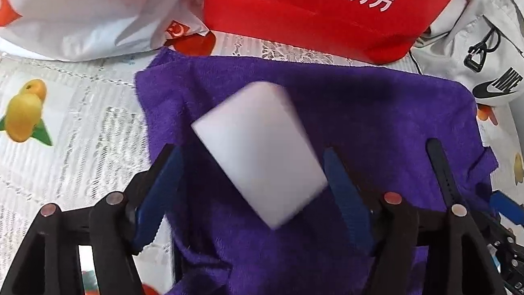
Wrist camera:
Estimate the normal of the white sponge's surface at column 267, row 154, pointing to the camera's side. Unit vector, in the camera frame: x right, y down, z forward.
(0.17, 0.11, -0.98)
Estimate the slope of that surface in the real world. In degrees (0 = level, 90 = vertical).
23 degrees
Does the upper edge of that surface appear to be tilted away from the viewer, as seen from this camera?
no
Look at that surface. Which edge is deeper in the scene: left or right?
right
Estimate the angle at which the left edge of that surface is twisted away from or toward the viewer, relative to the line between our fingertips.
7 degrees toward
